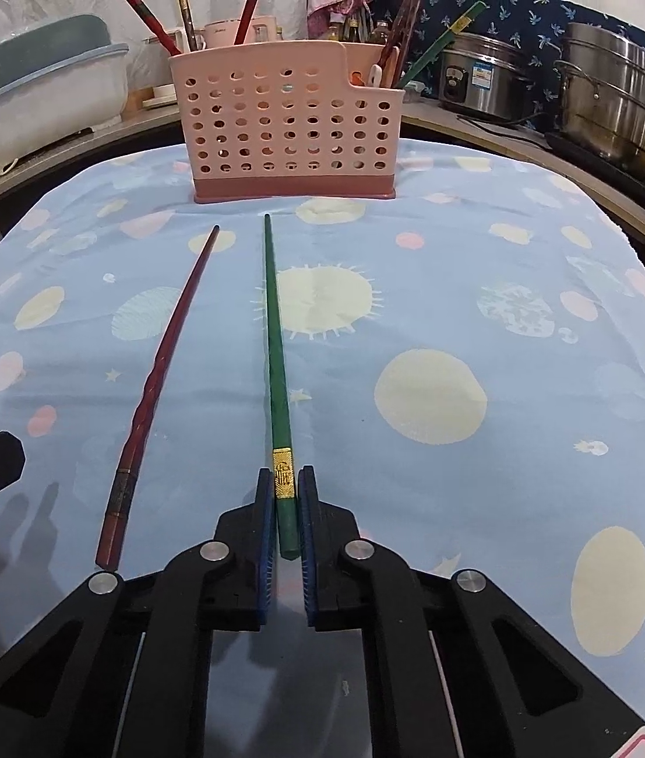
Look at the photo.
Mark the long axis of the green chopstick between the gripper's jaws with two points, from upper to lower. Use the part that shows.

266,214 and 290,560

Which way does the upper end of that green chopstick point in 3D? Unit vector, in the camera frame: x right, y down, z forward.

(-0.13, -0.74, 0.65)

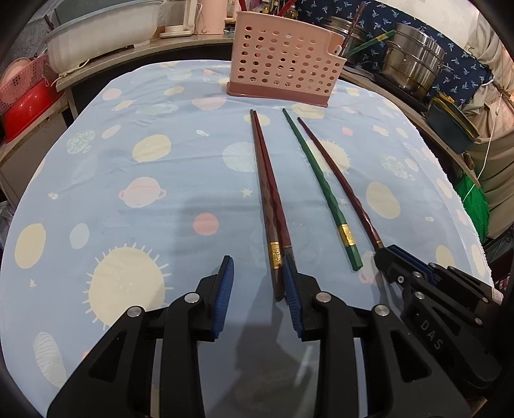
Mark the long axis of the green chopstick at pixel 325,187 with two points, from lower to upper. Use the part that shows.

358,270 and 282,108

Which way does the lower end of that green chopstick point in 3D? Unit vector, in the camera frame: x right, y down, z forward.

(0.16, 0.81, -0.56)

